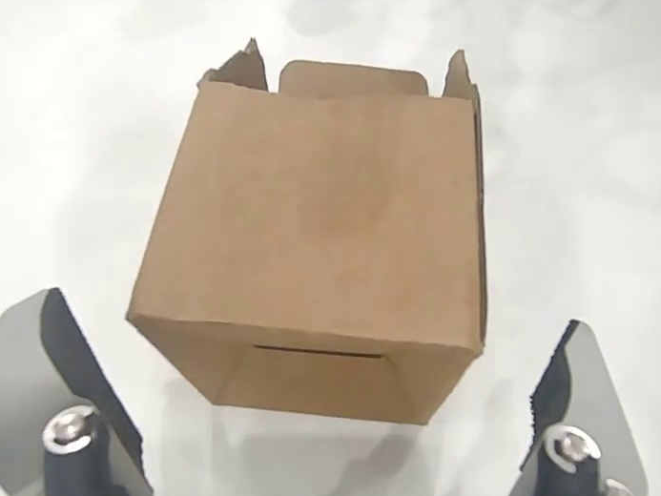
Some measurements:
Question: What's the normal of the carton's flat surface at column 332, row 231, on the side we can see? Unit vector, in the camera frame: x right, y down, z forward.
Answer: (-0.02, -0.55, -0.83)

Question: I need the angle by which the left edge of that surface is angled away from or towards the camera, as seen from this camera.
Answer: 1 deg away from the camera

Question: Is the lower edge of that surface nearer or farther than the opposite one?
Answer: nearer

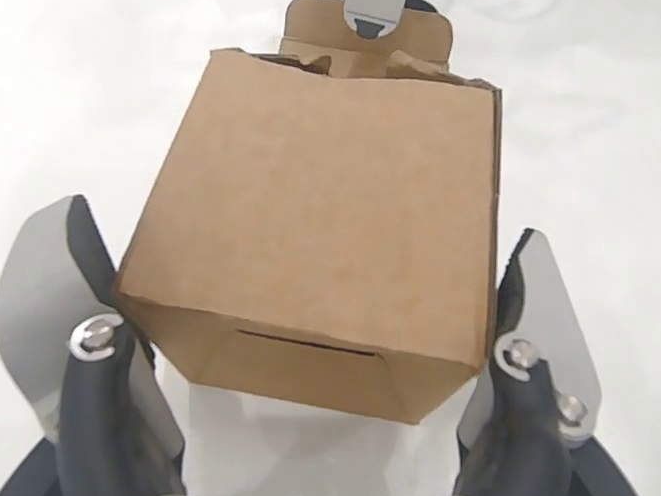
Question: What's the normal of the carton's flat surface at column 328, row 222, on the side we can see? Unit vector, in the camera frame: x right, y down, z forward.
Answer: (0.02, -0.54, -0.84)

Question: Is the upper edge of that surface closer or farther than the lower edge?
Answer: farther

